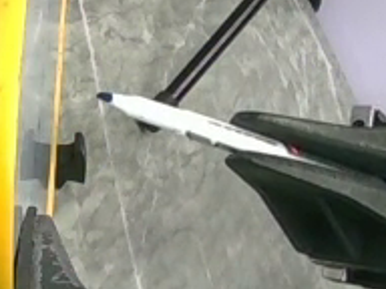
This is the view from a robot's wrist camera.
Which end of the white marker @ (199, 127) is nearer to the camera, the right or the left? The left end
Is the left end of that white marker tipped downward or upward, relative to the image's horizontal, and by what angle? 17 degrees upward
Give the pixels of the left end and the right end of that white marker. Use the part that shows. (97, 97) and (306, 159)
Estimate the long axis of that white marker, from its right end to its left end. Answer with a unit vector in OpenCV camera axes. (-0.87, -0.26, -0.42)
